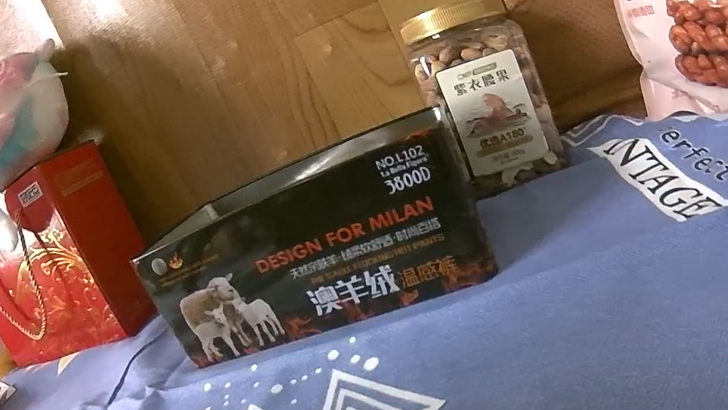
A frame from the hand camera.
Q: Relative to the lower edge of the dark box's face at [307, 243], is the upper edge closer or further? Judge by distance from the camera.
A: closer
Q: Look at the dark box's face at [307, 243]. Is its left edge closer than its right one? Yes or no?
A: no
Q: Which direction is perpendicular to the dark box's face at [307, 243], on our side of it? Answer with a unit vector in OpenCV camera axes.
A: (-0.14, 0.28, -0.95)
